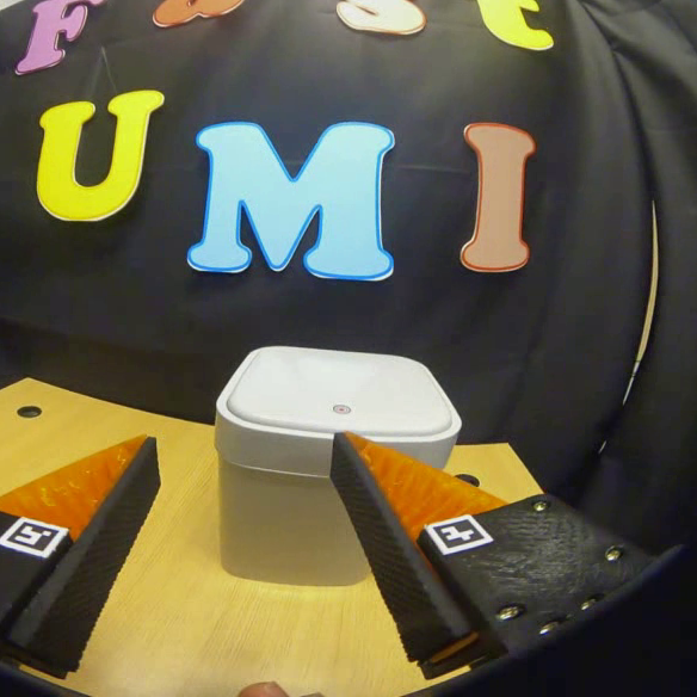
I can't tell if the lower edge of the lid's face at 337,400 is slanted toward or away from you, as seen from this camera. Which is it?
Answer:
Toward.
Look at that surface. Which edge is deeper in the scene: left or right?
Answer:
Right.
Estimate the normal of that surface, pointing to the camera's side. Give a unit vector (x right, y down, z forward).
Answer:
(0.15, -0.94, -0.30)
